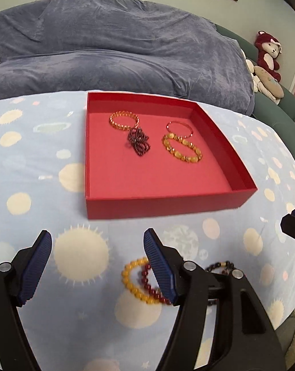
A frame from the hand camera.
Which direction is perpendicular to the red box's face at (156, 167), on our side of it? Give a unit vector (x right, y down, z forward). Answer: (0.23, -0.58, -0.78)
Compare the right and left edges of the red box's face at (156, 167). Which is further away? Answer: the right edge
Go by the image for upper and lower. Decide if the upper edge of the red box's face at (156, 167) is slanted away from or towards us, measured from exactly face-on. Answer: away from us
